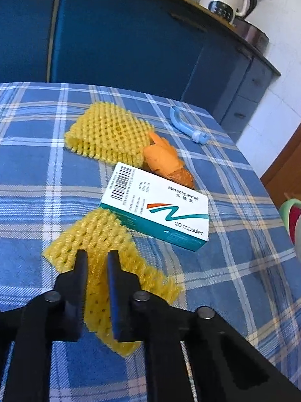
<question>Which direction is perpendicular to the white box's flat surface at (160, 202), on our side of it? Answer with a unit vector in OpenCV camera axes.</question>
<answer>[0.34, -0.58, -0.74]</answer>
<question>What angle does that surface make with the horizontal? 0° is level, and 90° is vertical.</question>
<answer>2 deg</answer>
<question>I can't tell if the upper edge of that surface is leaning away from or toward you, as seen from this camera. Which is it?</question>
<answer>Away</answer>
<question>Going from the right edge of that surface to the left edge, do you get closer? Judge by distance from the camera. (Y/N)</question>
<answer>Y</answer>
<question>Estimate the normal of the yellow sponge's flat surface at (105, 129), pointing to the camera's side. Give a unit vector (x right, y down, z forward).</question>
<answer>[0.39, -0.49, -0.78]</answer>
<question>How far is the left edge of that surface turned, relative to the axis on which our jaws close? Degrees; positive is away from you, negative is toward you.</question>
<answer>-10</answer>
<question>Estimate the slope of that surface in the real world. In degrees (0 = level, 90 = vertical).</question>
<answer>8 deg</answer>
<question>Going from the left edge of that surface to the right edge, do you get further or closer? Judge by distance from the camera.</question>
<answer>Further</answer>
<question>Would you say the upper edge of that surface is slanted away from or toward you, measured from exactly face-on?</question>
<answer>Away</answer>
